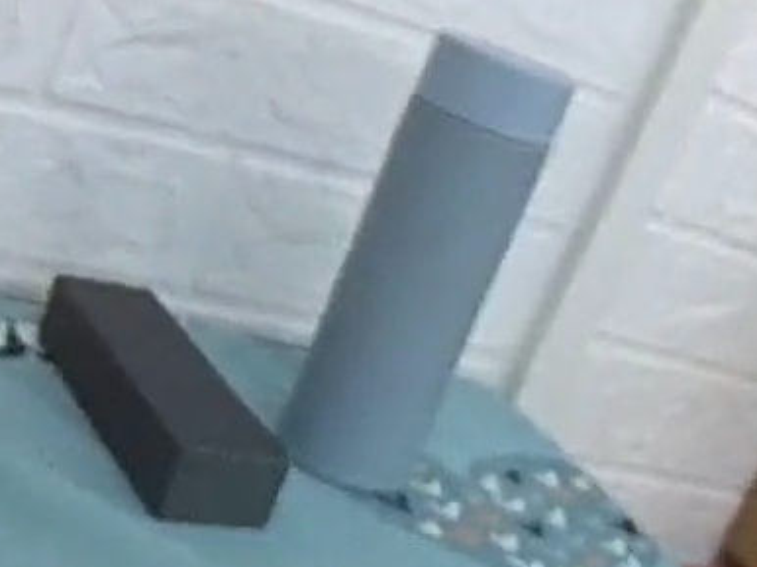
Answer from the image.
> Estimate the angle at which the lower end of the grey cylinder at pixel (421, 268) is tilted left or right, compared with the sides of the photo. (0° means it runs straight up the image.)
21° left
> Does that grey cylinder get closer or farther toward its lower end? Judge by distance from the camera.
farther
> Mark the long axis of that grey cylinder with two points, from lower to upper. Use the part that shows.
(338, 485) and (506, 53)
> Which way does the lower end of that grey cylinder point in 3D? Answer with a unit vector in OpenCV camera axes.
[-0.34, 0.90, 0.26]
